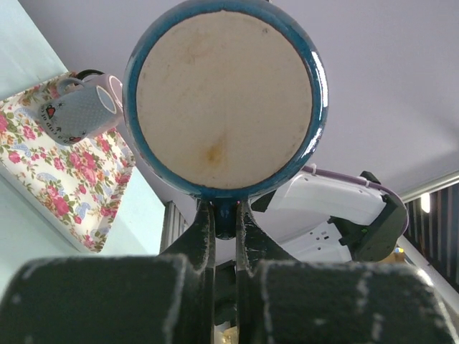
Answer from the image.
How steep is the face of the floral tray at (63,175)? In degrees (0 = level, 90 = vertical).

0 degrees.

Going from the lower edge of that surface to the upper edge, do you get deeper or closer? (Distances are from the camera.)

Deeper.

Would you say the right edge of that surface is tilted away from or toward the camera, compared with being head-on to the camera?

Away.

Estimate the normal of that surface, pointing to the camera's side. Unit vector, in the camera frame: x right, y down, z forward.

(0.91, -0.39, -0.11)

